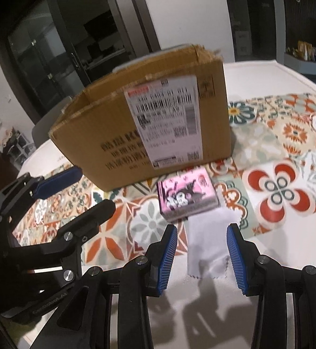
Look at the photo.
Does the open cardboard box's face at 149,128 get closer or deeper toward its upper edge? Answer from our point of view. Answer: closer
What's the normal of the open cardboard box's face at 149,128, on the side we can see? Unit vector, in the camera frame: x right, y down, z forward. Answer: (0.03, 0.78, -0.63)
